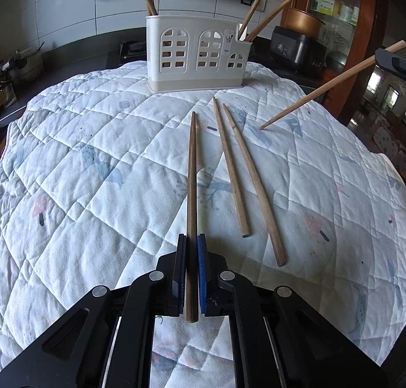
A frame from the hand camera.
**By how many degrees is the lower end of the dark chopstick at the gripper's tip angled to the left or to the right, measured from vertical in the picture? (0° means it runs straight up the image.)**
0 degrees.

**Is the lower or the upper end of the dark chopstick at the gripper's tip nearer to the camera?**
The lower end.

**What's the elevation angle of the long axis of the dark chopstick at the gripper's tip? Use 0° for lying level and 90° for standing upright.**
5 degrees.

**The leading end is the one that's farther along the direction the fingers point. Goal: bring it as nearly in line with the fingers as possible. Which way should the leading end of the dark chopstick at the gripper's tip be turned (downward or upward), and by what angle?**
Turn it downward by 34 degrees.

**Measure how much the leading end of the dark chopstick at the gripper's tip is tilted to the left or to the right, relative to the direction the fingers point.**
To the right by 1 degree.

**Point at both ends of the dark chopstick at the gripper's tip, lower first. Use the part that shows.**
191,322 and 193,111

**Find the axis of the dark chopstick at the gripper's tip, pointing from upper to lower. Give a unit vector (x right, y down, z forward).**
x=0.03, y=0.76, z=-0.65

